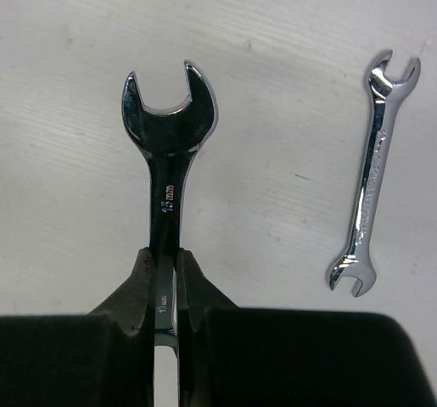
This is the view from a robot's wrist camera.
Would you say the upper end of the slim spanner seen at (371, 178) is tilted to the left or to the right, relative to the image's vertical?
Right
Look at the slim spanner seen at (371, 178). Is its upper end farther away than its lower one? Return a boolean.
False
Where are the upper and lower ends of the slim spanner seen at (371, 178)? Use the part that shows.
(396, 50) and (348, 294)
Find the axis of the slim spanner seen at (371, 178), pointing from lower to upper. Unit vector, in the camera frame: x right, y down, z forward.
x=0.02, y=-0.93, z=-0.36
